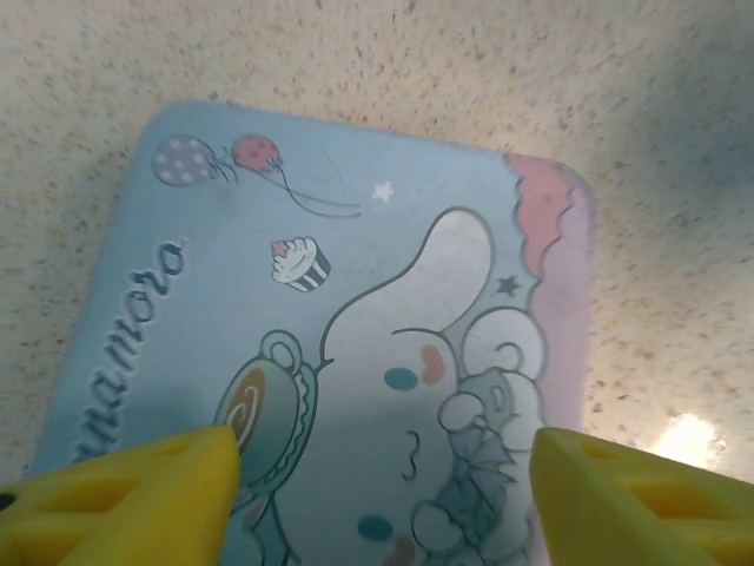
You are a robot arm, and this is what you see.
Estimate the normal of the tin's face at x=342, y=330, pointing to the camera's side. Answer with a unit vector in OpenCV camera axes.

x=0.03, y=-0.23, z=-0.97

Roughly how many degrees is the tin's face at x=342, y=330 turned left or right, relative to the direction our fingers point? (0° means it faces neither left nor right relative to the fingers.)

4 degrees right

